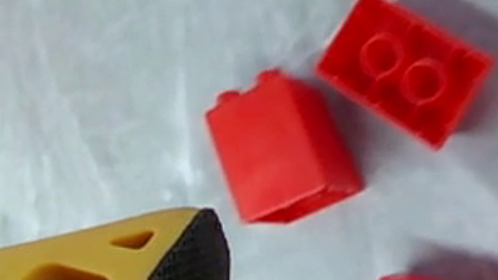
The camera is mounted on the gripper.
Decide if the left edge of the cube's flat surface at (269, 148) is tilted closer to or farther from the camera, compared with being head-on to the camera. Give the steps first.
Normal (right, down, forward): [-0.48, -0.11, -0.87]
Result: Farther from the camera
